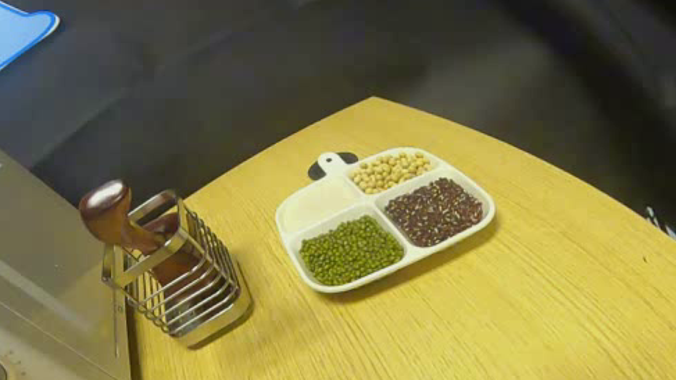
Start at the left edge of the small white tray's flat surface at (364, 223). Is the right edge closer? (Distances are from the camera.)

Yes.

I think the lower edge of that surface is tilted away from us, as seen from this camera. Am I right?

No.

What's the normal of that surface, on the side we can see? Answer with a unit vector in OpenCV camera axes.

(-0.40, -0.69, -0.61)

